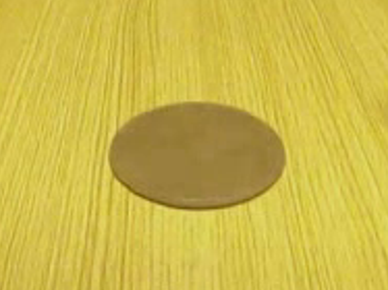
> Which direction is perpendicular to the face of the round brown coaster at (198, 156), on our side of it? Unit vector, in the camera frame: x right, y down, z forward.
x=0.03, y=-0.76, z=-0.65
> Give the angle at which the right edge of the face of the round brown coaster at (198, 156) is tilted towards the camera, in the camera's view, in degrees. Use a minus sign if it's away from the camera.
-3
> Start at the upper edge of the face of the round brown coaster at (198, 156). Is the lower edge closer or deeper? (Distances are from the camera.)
Closer
